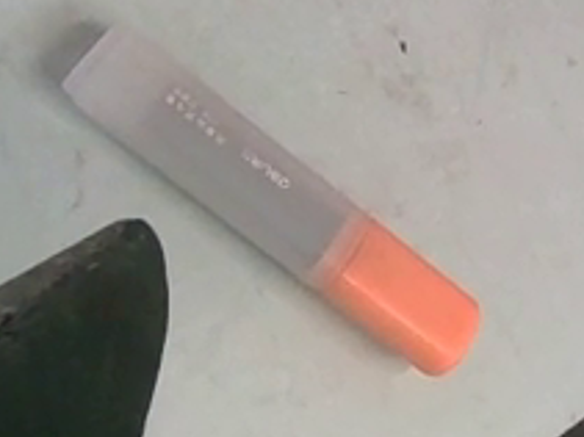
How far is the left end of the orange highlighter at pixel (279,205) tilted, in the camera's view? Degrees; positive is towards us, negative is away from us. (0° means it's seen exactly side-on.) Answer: 8
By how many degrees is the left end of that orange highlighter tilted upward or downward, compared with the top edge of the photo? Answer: Upward by 38°
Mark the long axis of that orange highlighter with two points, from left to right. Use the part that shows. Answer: (84,54) and (467,350)
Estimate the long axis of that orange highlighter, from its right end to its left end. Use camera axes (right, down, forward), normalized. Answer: (-0.78, -0.61, -0.14)
